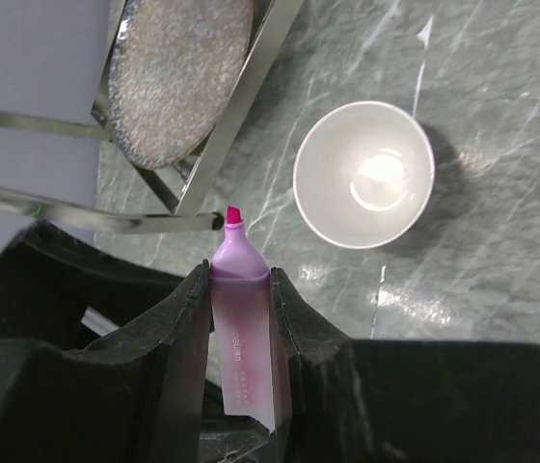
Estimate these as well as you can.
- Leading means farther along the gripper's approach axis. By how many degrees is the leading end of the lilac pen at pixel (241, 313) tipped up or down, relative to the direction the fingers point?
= Up by 59°.
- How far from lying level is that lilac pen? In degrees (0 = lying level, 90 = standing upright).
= 15°.
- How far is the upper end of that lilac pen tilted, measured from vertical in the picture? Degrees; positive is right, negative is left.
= -4
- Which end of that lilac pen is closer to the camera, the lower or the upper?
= Upper.
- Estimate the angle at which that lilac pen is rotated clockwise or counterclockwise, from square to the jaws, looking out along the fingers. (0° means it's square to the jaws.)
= Counterclockwise by 3°.
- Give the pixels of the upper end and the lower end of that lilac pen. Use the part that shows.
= (234, 206) and (250, 433)
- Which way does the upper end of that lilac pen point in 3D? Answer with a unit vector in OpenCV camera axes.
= [-0.04, -0.94, -0.34]
